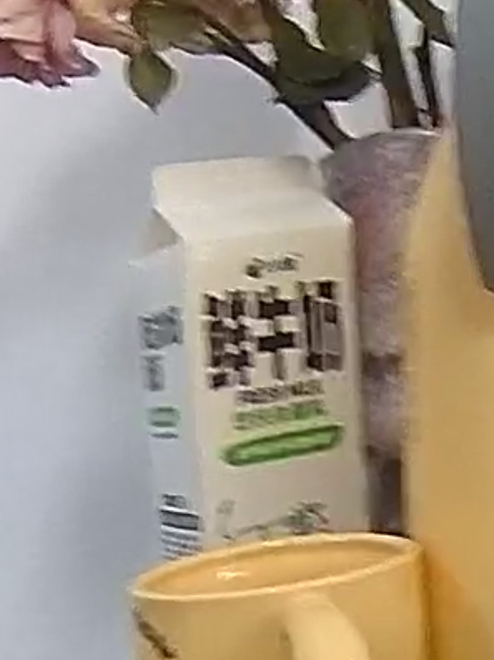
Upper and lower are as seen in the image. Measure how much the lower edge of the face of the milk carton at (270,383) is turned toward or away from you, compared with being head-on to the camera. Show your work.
Normal (right, down, forward): [0.34, -0.09, -0.94]
Result: toward by 3 degrees
